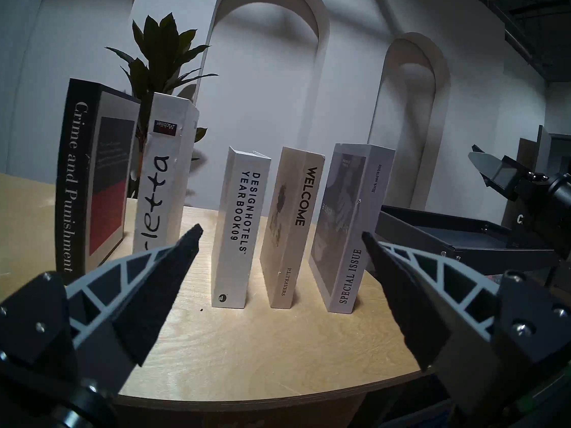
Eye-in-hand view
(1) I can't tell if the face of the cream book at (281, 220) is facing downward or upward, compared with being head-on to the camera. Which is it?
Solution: Upward
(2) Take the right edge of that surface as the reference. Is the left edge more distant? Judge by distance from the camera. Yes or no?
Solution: Yes
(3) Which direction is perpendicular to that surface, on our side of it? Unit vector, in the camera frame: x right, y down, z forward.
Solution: (-0.95, -0.14, -0.26)
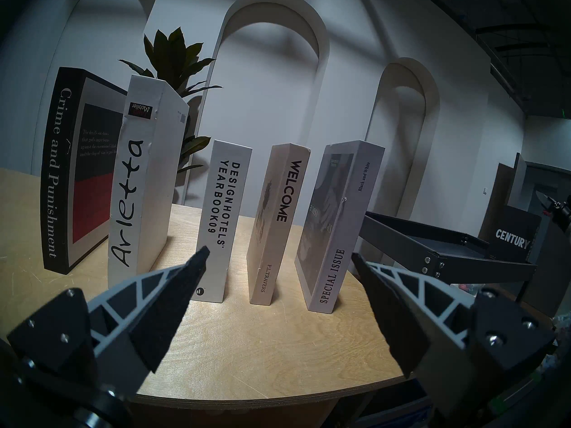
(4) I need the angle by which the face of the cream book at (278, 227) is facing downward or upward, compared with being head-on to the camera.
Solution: Downward by 20 degrees
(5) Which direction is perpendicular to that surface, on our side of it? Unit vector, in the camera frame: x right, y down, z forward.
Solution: (0.18, 0.28, -0.94)
